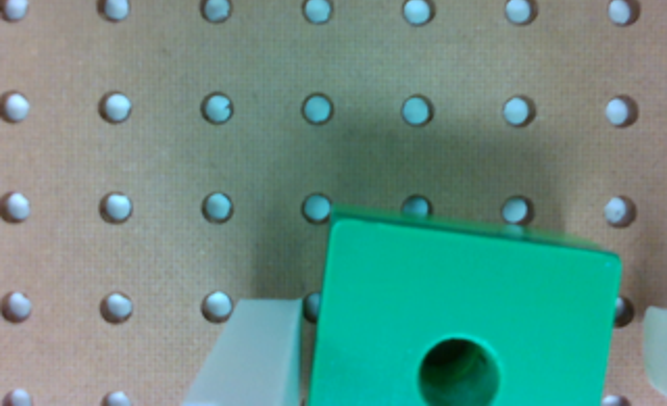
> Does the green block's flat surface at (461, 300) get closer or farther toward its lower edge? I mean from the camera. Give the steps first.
Normal (right, down, forward): [0.01, 0.11, -0.99]
Result: Farther.
